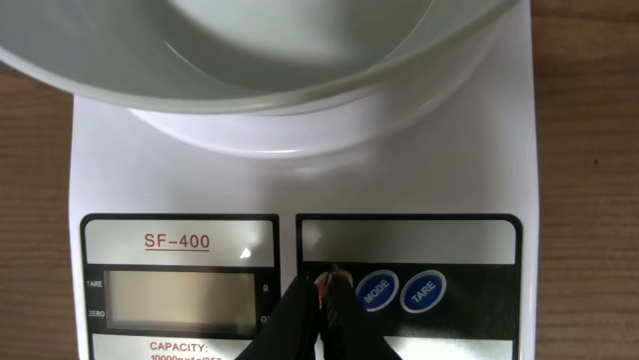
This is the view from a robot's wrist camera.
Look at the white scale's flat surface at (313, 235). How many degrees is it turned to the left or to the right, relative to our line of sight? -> 7 deg left
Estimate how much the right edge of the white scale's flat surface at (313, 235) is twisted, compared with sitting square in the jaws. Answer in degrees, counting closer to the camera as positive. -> 5
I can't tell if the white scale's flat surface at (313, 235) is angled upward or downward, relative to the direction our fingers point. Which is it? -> up
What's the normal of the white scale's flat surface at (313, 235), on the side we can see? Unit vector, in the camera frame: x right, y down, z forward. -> [-0.10, 0.04, -0.99]
